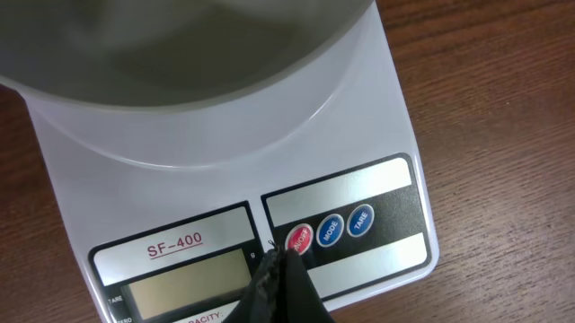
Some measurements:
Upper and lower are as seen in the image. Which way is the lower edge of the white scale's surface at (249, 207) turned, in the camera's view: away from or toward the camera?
Away
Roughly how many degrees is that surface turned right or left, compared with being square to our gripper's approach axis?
7 degrees right
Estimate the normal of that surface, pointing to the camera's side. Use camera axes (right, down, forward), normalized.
[0.11, 0.07, -0.99]
